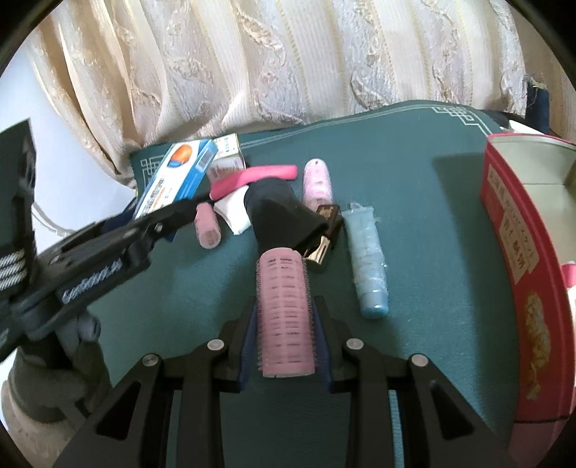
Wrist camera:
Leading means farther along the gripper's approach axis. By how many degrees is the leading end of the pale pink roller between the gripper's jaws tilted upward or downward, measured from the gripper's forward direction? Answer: Up by 39 degrees
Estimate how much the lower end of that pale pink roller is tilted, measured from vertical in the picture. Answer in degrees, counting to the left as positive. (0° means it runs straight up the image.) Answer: -5
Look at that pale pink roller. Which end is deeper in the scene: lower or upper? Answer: Upper
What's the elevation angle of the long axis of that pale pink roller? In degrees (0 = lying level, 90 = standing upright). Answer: 7 degrees
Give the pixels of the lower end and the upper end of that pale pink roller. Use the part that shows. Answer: <290, 376> and <278, 247>
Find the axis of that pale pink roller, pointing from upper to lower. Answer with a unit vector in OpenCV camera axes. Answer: (0.10, 0.78, -0.62)
